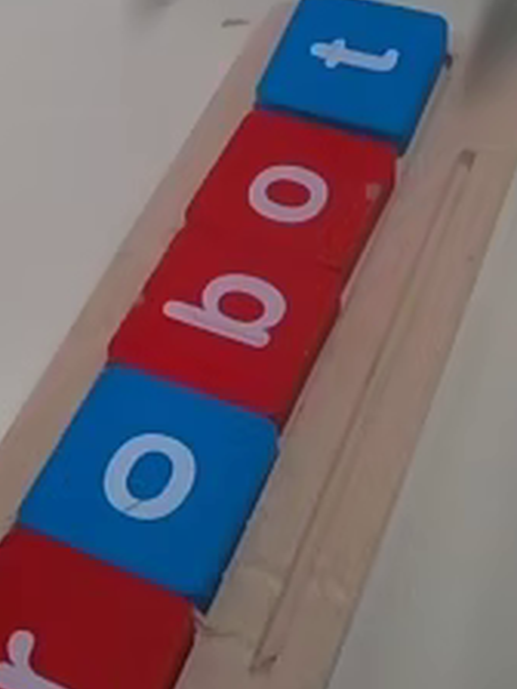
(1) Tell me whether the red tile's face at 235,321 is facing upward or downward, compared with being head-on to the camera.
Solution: up
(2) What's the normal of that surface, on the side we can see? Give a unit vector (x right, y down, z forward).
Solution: (-0.05, -0.57, -0.82)
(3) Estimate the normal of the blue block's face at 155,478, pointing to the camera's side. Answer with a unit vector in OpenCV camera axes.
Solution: (-0.05, -0.57, -0.82)
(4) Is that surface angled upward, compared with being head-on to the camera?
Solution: yes
